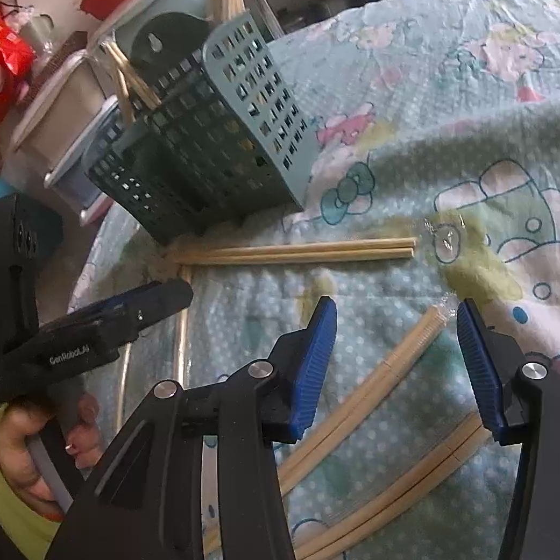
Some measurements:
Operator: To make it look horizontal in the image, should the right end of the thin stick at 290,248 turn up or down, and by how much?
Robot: turn it down by 3°
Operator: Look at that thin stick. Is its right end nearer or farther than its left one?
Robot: nearer
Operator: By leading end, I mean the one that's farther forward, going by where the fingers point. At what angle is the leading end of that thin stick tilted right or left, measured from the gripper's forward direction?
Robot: left by 73°
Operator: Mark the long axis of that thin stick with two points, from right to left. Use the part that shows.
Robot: 416,241 and 166,254
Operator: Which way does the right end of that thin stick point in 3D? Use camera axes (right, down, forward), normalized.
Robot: (0.78, 0.00, -0.63)
